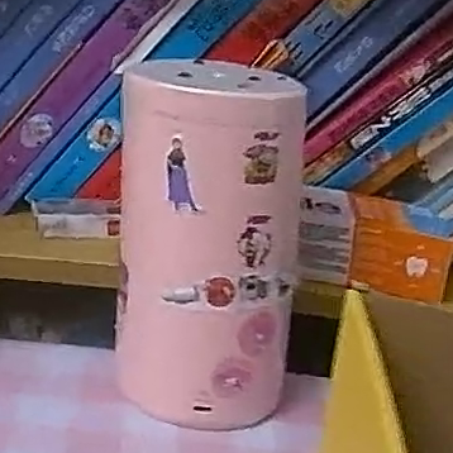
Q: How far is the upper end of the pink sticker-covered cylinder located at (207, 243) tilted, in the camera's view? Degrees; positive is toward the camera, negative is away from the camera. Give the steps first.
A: Ends: upper (215, 58); lower (189, 428)
Axis, lower to upper (right, down, forward): x=0.10, y=-0.95, z=-0.29
Result: 19
